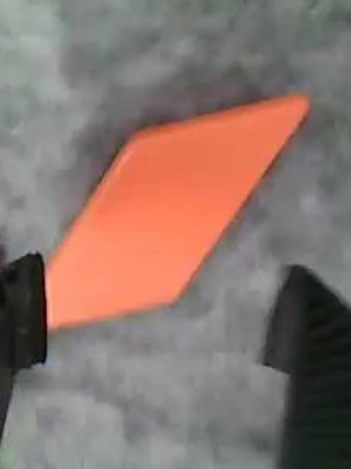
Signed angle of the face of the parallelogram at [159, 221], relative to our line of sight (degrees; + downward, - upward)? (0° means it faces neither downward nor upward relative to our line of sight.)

25

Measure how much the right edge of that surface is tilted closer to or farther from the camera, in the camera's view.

6° farther

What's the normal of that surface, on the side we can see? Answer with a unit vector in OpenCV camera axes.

x=0.11, y=0.43, z=-0.89

